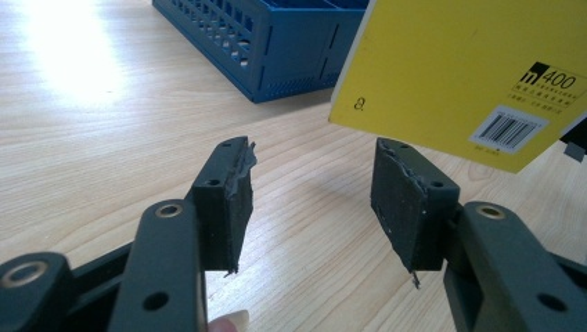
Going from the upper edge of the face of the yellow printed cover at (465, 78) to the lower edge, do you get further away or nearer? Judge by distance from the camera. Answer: further away
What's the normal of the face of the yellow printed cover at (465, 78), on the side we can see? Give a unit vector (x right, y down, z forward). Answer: [-0.16, 0.65, -0.74]
